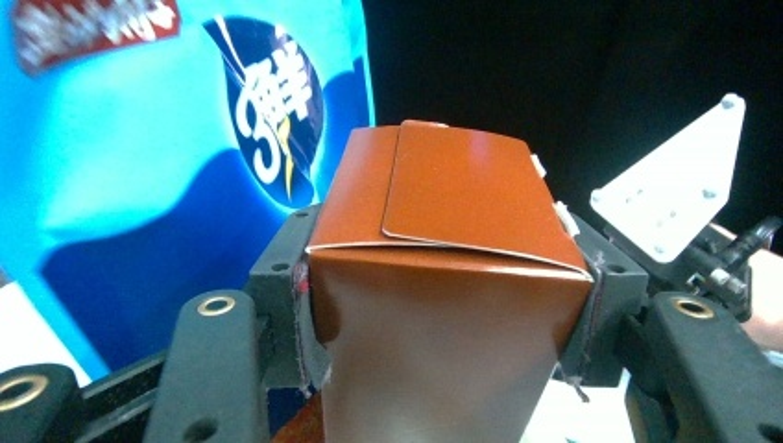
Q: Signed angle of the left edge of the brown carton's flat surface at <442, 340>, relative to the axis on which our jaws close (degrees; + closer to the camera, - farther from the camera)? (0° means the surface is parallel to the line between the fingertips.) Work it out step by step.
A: Normal (right, down, forward): x=-0.06, y=0.52, z=-0.85
Line between the fingertips: x=1.00, y=0.00, z=0.00
Result: -3
